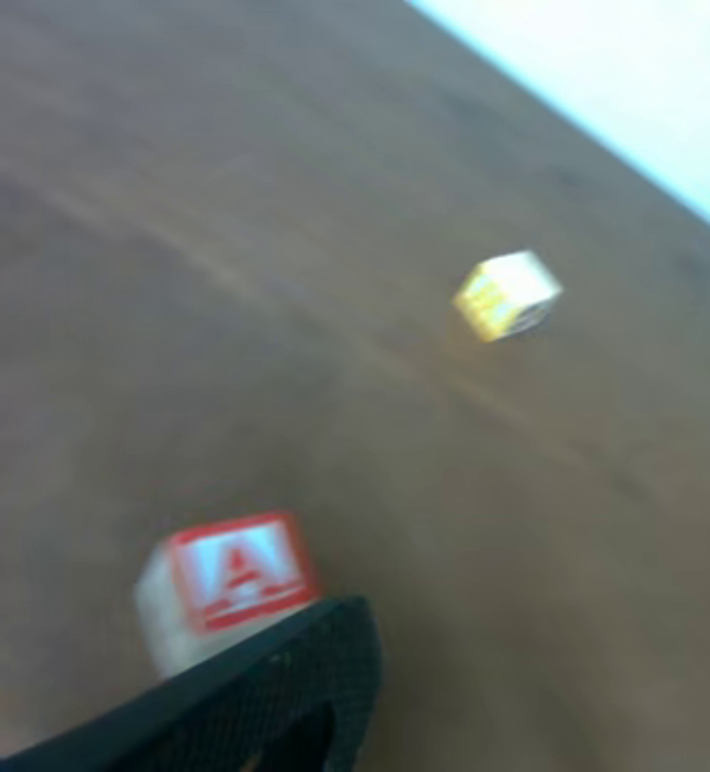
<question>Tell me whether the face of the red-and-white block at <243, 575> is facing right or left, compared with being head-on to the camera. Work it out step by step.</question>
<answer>Normal (right, down, forward): x=0.36, y=-0.59, z=-0.73
Result: Right.</answer>
